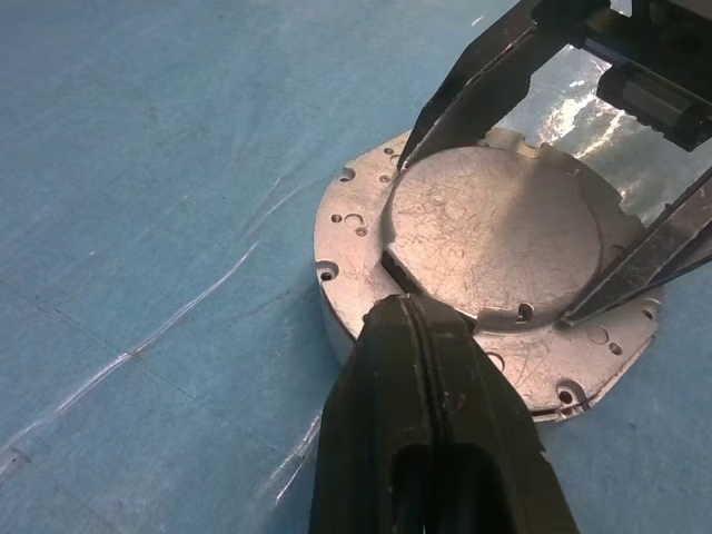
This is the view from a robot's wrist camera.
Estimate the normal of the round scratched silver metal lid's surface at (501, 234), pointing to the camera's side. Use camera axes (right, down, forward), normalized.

x=0.04, y=-0.51, z=-0.86

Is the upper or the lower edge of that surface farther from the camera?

Upper

